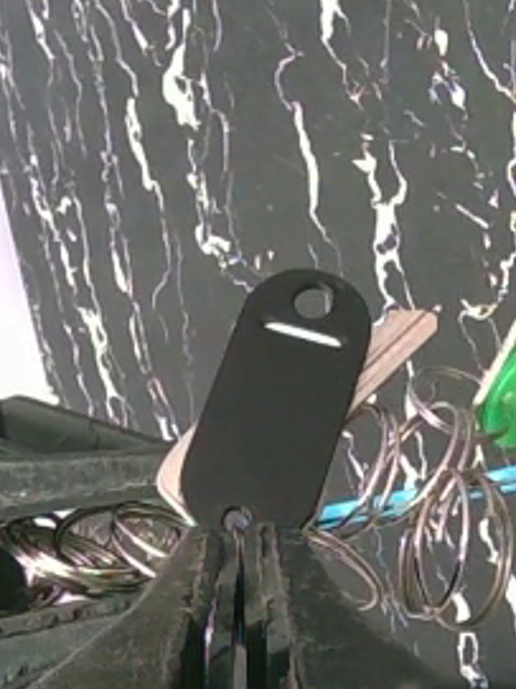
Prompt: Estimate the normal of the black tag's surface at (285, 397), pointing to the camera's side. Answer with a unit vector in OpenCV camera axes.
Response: [0.01, -0.23, -0.97]

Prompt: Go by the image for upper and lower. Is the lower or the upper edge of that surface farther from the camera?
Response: Upper.

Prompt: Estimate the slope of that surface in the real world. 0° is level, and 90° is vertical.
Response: 59 deg.

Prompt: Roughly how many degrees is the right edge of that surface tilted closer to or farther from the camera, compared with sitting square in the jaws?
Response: Closer by 1 deg.

